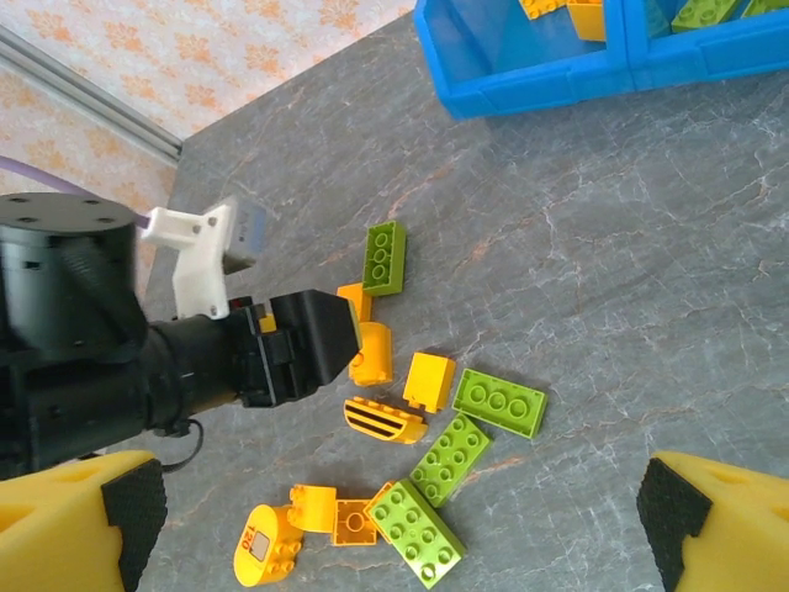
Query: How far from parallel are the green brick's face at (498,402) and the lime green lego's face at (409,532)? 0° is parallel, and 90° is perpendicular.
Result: 16°
